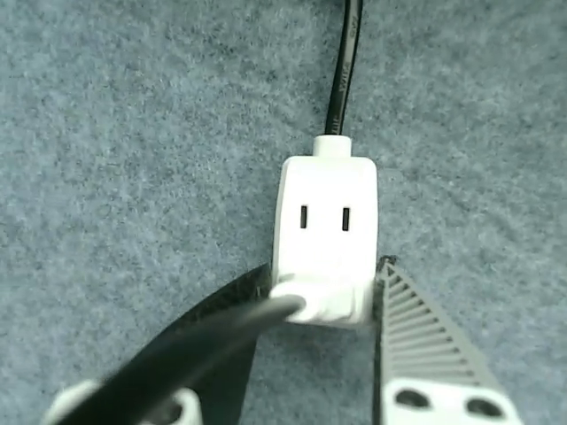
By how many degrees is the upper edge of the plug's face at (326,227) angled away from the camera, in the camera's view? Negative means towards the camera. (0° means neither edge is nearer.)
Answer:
1
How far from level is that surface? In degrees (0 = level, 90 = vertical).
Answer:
8°.
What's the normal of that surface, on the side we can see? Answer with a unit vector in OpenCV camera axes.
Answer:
(-0.13, -0.06, -0.99)
